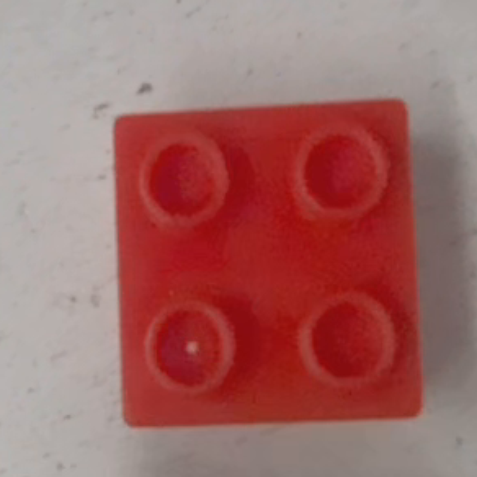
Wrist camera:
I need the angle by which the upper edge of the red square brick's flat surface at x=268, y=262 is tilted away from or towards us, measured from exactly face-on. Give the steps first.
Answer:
Normal (right, down, forward): (0.06, -0.07, -1.00)
Result: 3° away from us.
